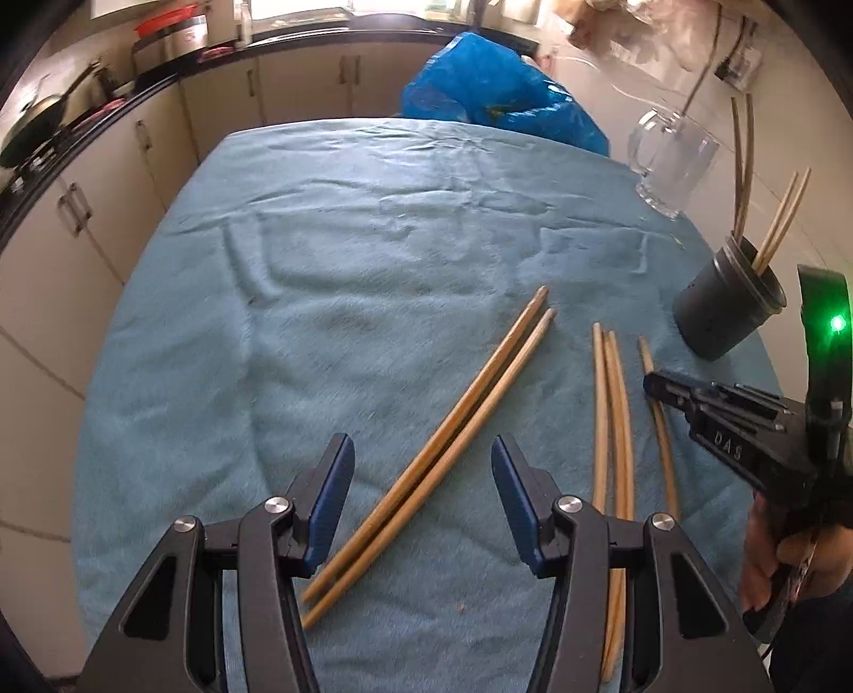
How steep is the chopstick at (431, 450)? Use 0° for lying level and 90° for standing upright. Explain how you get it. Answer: Ends: lower (304, 602); upper (546, 287)
Axis, upper to lower (right, down, forward): (-0.59, 0.65, -0.48)
Up: (0.13, -0.51, -0.85)
Result: 0 deg.
